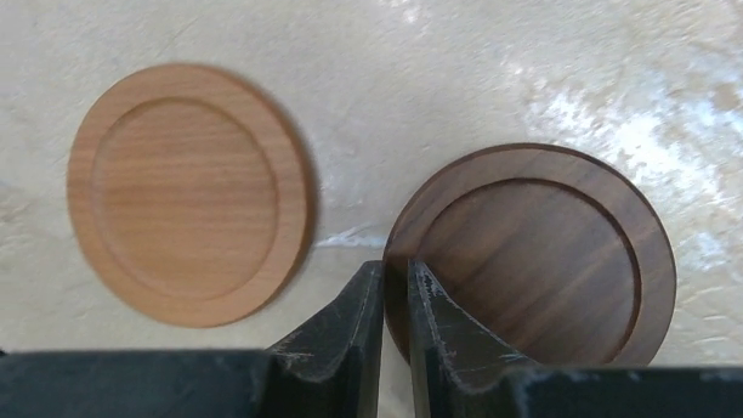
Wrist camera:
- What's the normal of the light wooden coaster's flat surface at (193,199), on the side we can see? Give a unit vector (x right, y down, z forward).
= (-0.21, 0.13, -0.97)
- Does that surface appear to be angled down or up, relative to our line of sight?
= down
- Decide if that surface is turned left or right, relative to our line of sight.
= left
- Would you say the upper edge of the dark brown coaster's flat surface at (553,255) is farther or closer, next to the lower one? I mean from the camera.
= closer
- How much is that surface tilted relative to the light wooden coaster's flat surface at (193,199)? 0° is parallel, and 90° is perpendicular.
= 7°
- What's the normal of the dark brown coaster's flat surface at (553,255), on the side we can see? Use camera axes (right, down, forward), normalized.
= (-0.30, 0.21, -0.93)
